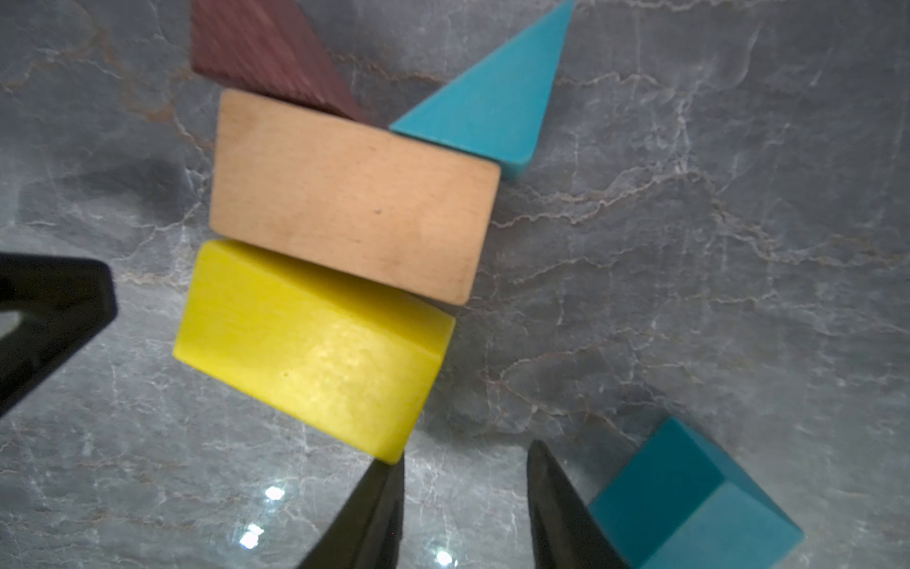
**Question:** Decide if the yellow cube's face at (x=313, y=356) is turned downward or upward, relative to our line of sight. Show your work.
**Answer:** Normal (right, down, forward): [-0.05, 0.19, -0.98]
Result: down

